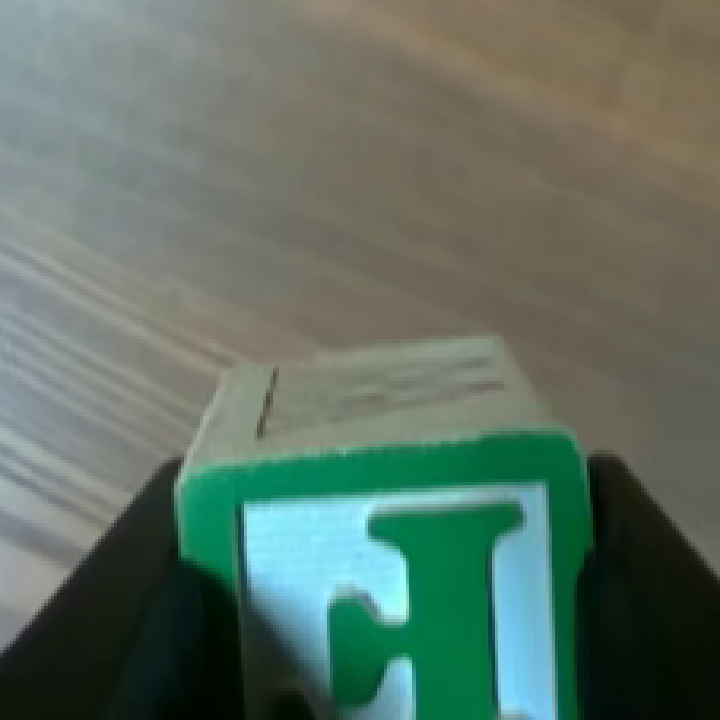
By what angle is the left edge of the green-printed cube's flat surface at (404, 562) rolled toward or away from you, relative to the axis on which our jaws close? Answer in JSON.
{"direction": "toward", "degrees": 1}
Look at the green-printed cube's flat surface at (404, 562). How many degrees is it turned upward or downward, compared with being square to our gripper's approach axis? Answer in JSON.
{"direction": "up", "degrees": 21}
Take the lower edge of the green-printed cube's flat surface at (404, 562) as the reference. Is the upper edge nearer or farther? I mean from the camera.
nearer
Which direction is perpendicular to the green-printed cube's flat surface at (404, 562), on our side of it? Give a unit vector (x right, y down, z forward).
x=-0.02, y=0.28, z=-0.96
